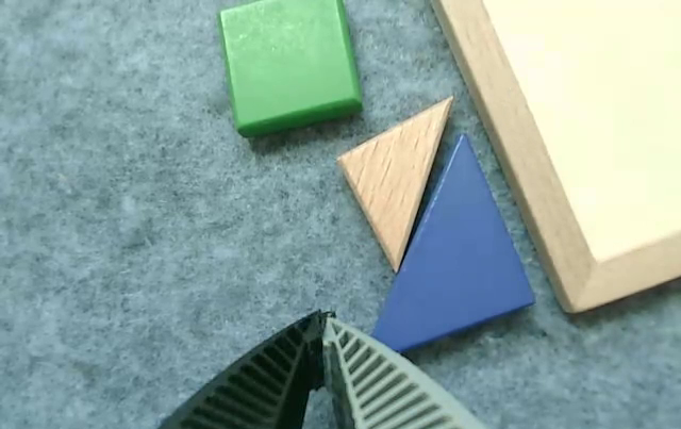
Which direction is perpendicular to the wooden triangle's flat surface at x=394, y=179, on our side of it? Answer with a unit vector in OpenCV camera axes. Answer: [-0.12, -0.17, -0.98]
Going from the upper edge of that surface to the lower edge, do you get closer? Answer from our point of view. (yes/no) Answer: Yes.
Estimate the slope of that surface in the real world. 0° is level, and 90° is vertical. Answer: 1°.
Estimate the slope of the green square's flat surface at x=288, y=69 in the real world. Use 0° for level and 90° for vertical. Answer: 0°.
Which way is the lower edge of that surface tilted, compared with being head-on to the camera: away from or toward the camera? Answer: Toward.
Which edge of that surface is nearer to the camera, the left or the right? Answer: Right.
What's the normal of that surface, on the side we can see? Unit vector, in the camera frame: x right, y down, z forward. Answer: [-0.11, -0.15, -0.98]
